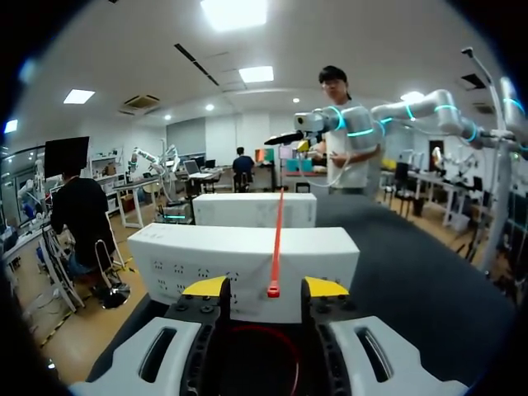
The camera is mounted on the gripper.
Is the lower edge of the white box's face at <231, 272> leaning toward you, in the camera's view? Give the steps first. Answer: Normal (right, down, forward): x=-0.11, y=0.21, z=-0.97
Result: No.
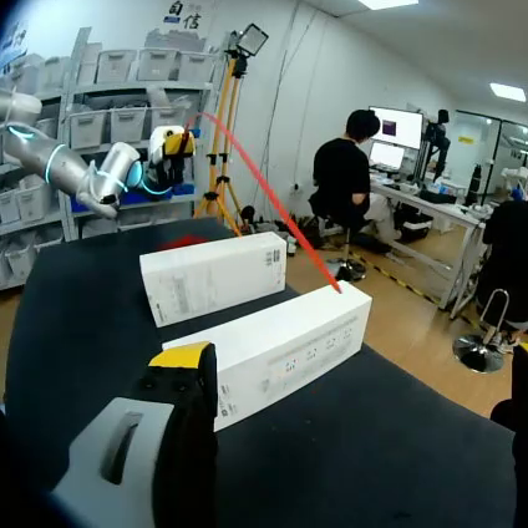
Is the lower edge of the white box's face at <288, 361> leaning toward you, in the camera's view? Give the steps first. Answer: Normal (right, down, forward): x=0.49, y=0.41, z=-0.77
Result: No.
